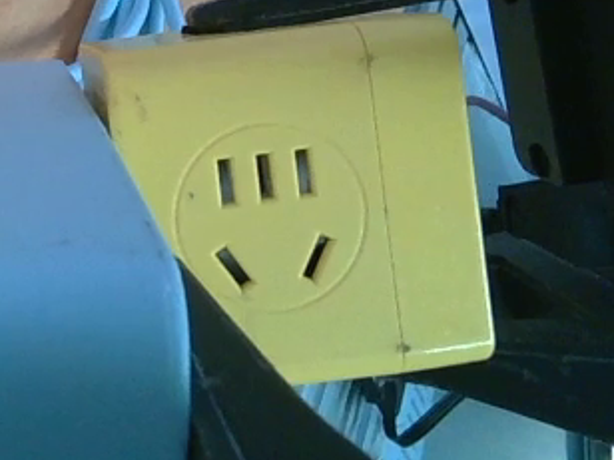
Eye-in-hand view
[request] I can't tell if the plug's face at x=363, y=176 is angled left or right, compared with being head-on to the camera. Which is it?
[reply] Right.
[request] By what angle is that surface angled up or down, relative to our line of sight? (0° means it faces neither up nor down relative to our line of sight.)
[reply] Down by 11 degrees.
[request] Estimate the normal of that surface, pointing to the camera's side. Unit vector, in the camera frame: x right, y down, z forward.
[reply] x=0.32, y=0.24, z=-0.92
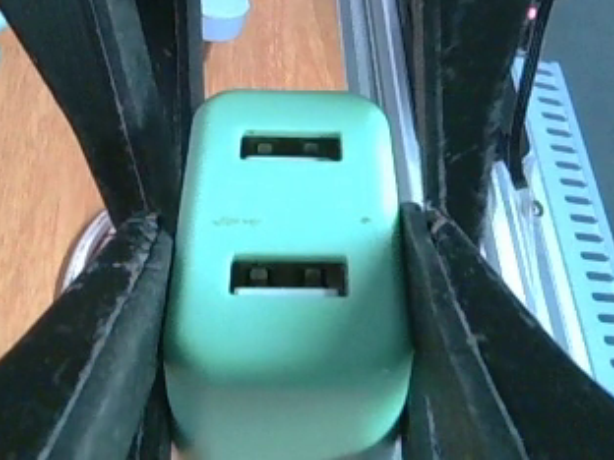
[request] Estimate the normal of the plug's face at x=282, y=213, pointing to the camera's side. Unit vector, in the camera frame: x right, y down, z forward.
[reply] x=0.05, y=-0.54, z=-0.84
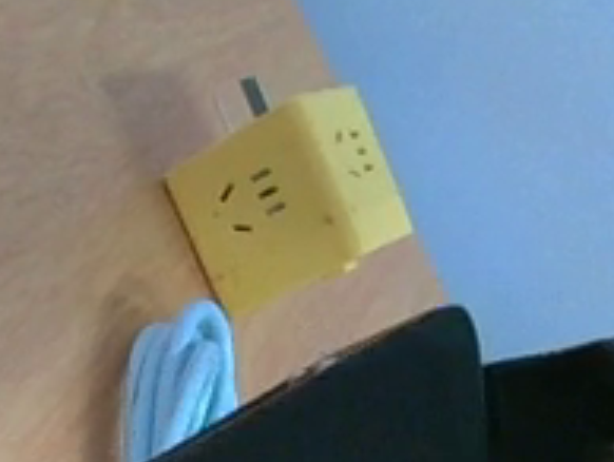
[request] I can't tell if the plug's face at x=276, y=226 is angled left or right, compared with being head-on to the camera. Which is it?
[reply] Left.
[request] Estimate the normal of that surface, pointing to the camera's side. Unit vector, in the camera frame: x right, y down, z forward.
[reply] x=-0.31, y=0.15, z=-0.94
